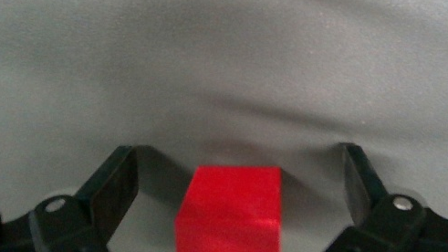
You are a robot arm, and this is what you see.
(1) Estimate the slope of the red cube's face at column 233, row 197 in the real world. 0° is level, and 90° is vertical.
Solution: 86°.
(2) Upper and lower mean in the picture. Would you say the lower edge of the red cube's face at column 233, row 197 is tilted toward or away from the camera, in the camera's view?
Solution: Toward.
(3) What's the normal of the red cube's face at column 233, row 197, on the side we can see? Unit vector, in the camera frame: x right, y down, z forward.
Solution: [-0.01, -0.90, -0.44]
